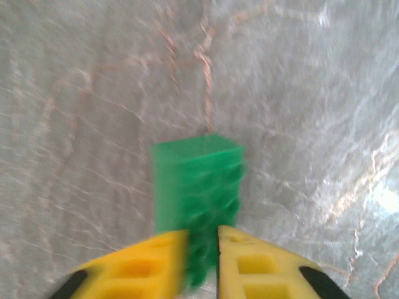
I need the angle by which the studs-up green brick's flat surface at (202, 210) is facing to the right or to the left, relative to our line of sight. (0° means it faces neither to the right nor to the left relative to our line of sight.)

42° to the right

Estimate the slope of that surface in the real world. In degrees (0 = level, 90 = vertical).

55°

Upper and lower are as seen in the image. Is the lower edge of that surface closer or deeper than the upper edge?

deeper

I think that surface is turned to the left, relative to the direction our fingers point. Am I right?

no

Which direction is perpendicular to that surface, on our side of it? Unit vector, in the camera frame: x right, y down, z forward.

(0.63, 0.10, -0.77)

